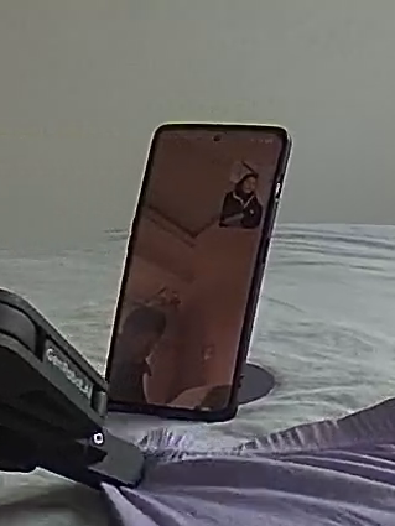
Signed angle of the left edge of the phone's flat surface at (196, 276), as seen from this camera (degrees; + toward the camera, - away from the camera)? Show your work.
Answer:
Normal (right, down, forward): [-0.36, -0.19, -0.91]
Result: -21
